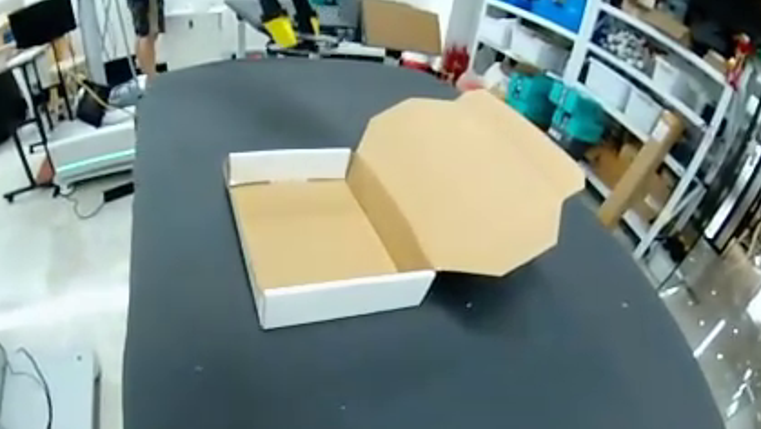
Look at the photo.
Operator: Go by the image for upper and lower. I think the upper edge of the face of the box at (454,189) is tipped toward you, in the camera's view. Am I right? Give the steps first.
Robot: Normal (right, down, forward): (-0.31, -0.60, -0.74)
Result: no
